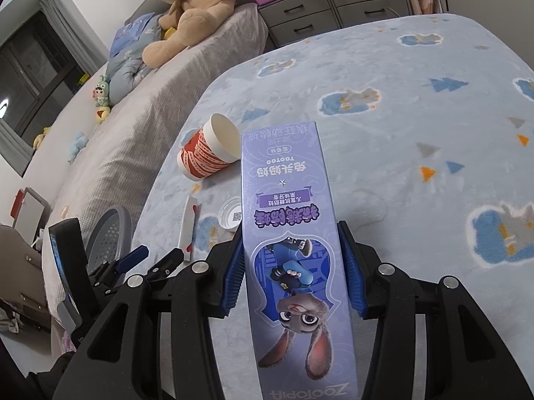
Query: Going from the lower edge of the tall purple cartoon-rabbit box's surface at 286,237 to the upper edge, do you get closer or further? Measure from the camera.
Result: Further
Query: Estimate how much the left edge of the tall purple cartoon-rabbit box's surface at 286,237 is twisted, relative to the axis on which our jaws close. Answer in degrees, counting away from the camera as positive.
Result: 5
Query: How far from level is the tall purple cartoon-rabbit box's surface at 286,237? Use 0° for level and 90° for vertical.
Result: 20 degrees
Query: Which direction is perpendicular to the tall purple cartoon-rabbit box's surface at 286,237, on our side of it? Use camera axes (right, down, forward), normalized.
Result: [-0.19, -0.36, -0.91]
